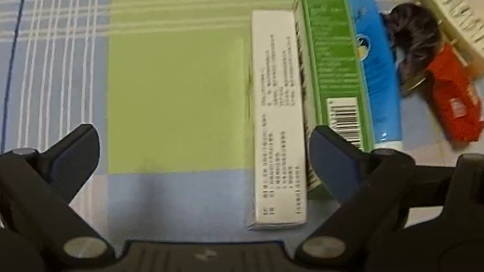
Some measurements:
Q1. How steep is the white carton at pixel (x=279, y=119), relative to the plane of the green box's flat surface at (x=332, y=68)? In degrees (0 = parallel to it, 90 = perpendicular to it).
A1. 0°.

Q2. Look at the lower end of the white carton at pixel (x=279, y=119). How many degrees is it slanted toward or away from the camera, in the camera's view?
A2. 20° toward.

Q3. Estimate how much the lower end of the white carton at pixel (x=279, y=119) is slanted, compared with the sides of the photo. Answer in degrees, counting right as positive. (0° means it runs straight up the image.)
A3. 2

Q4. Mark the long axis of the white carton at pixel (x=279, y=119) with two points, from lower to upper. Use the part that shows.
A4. (x=281, y=227) and (x=273, y=10)

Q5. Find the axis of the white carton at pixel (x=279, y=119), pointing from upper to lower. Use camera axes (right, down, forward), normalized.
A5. x=0.00, y=0.96, z=-0.28

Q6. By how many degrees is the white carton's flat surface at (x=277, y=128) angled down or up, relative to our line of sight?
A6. 17° up.

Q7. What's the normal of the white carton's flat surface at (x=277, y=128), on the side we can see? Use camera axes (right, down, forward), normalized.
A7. x=0.02, y=-0.27, z=-0.96

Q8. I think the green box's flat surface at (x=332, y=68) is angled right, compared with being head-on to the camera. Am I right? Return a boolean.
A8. True

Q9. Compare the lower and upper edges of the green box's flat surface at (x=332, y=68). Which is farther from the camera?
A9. Upper.

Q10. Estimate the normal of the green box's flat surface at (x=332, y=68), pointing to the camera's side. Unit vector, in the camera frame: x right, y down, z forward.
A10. x=0.07, y=-0.27, z=-0.96

